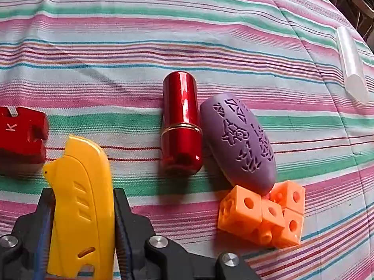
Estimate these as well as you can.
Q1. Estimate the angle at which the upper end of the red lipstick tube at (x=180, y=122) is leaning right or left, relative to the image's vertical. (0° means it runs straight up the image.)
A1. Left by 2 deg.

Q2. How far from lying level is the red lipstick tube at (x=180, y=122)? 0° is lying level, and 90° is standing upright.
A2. 2 deg.

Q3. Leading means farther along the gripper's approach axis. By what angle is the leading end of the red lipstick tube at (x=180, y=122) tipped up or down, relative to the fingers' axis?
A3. Up by 45 deg.

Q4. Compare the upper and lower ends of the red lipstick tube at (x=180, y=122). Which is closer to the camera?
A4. The lower end.

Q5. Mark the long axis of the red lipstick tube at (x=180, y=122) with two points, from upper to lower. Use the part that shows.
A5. (x=176, y=71) and (x=181, y=173)

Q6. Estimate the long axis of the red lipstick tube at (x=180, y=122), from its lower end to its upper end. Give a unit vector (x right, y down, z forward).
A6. (-0.04, -0.87, 0.49)

